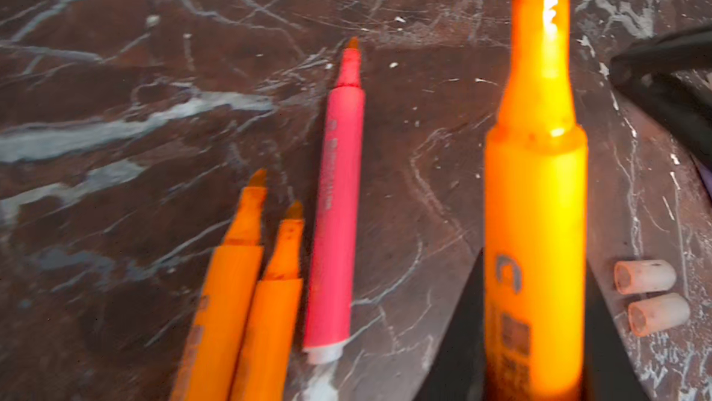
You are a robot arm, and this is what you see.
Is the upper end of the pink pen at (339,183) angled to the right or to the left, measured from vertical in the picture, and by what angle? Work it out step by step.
Ends: upper (352,37); lower (324,363)
Result: right by 5°

